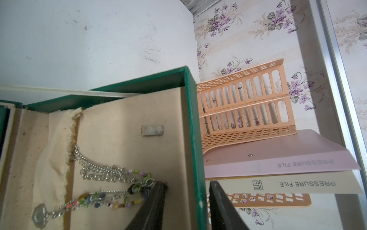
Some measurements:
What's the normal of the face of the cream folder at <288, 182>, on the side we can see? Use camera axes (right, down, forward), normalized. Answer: x=-0.60, y=-0.02, z=-0.80
